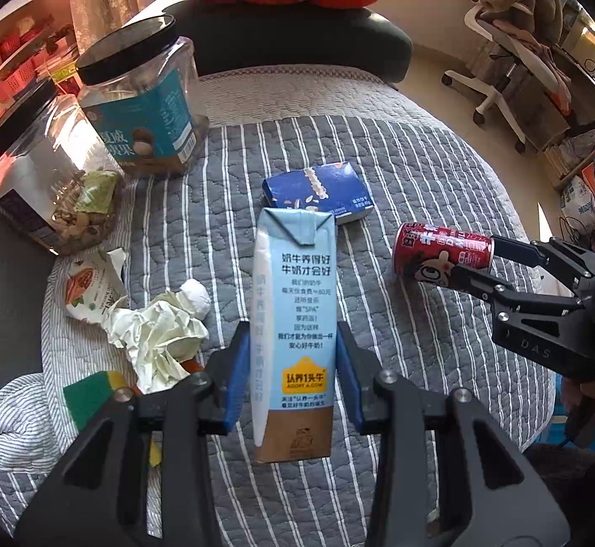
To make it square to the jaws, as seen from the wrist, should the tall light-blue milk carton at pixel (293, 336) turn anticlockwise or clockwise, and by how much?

0°

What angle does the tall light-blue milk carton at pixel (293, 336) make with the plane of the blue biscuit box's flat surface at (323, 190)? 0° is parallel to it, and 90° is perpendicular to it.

4°

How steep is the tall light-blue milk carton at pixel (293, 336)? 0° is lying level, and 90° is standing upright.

5°

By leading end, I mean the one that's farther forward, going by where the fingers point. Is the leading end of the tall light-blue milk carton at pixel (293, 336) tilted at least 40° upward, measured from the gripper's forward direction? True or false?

true

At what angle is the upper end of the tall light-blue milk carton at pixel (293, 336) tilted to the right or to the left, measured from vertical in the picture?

0°

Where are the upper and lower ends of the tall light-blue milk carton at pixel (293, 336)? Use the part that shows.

(294, 207) and (292, 464)

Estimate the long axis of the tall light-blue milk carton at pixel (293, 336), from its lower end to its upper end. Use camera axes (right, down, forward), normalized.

[0.00, -0.98, 0.21]

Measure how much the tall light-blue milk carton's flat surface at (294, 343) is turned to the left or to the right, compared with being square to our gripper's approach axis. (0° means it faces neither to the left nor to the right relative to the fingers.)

10° right

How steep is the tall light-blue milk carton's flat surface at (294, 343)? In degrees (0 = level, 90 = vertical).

6°

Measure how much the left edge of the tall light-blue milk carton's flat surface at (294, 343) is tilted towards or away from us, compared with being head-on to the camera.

10° towards

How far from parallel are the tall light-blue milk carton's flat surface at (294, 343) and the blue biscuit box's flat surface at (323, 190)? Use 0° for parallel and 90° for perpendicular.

5°

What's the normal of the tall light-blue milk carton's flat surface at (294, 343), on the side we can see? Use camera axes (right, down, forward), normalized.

[0.19, -0.20, -0.96]

